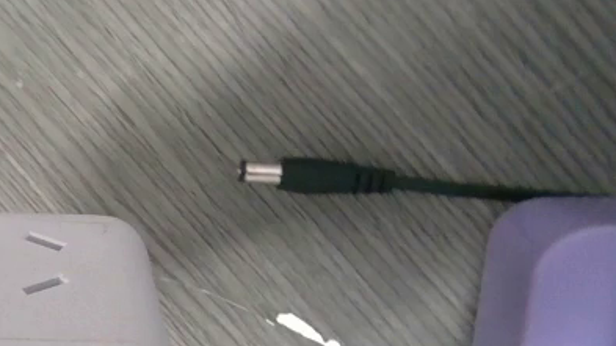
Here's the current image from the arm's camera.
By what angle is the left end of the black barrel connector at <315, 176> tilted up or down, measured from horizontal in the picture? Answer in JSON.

{"direction": "up", "degrees": 4}

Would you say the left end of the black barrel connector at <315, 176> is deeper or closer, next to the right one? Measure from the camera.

Closer.

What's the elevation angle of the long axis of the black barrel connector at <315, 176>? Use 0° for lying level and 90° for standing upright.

12°.

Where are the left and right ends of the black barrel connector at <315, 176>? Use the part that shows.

<239, 172> and <396, 182>

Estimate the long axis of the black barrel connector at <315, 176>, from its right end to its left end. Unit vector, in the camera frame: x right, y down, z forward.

x=-0.98, y=-0.10, z=-0.15

